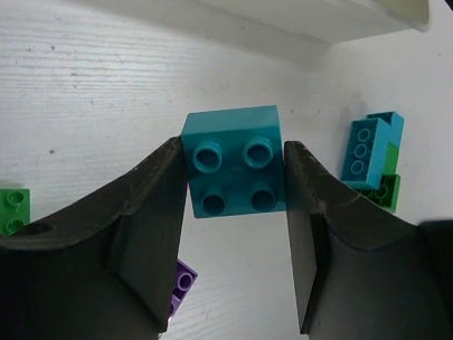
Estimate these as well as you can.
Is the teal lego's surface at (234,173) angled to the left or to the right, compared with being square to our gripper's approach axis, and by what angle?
right by 2 degrees
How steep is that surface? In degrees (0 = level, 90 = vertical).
44 degrees
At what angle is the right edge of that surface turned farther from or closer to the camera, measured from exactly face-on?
closer by 2 degrees
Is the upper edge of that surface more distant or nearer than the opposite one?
nearer
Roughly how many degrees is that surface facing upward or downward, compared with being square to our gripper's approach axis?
up by 34 degrees
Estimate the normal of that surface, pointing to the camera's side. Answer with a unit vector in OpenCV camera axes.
x=-0.05, y=0.43, z=-0.90
